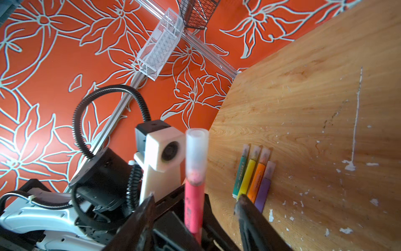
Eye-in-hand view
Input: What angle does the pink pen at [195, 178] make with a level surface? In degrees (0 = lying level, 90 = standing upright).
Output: 31 deg.
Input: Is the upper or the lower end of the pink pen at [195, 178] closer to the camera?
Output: The upper end.
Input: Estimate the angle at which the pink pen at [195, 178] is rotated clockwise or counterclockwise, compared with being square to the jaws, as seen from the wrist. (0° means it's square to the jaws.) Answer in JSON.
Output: {"direction": "CW", "degrees": 3}
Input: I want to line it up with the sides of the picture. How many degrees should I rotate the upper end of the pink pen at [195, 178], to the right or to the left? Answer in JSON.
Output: {"turn": "left", "degrees": 3}
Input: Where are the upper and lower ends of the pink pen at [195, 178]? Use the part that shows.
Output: [197, 128] and [191, 243]
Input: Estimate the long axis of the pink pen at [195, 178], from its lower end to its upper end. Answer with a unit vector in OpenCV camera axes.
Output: x=0.06, y=-0.94, z=-0.33
